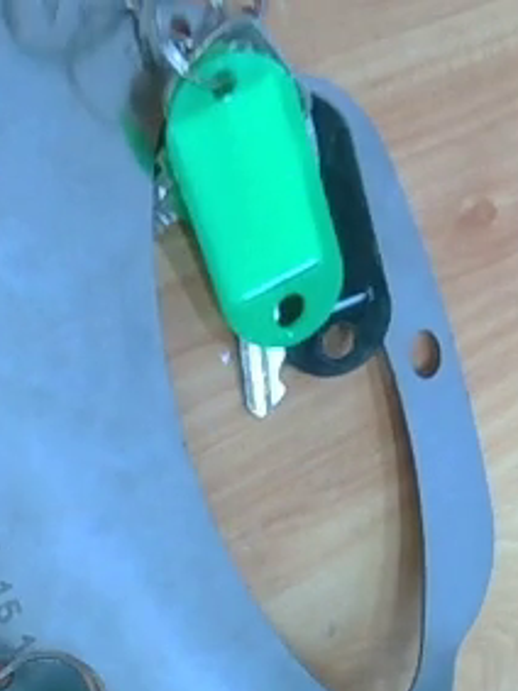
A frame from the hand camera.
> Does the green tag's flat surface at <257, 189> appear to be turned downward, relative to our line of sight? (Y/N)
Y
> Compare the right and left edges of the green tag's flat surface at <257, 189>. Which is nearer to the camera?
left
